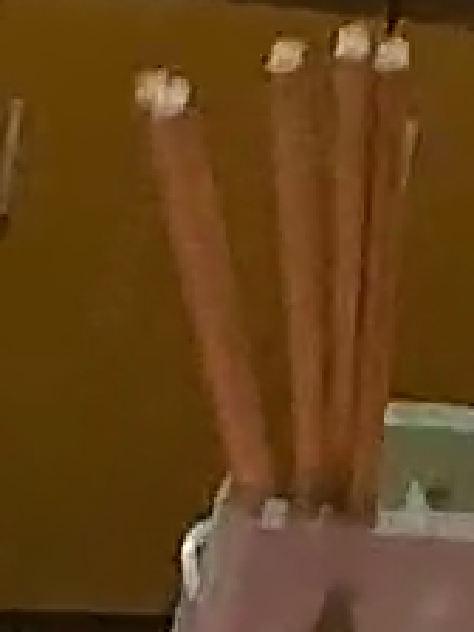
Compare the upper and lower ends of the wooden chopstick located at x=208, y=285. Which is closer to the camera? upper
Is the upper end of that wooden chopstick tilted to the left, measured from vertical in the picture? yep
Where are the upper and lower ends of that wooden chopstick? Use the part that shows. x=158, y=67 and x=255, y=502
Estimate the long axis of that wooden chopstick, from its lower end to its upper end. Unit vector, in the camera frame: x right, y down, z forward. (-0.16, -0.76, -0.63)
